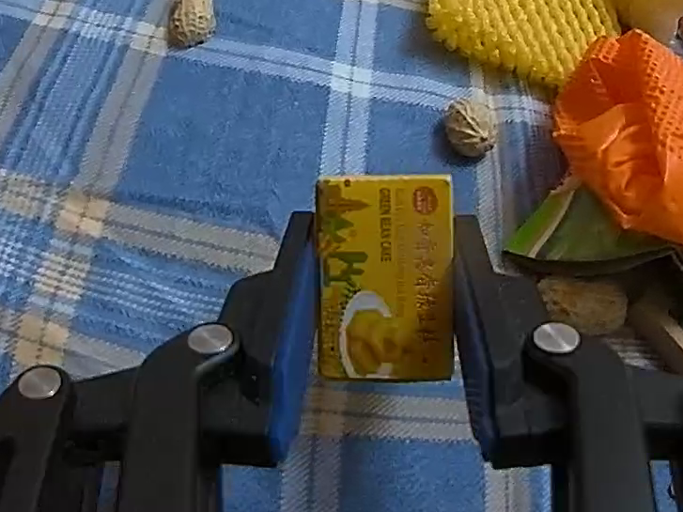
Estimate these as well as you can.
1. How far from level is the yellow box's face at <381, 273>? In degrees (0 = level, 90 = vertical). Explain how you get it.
Normal (right, down, forward): [-0.12, 0.03, -0.99]
Up: [0.19, -0.41, -0.89]
Result: 31°.
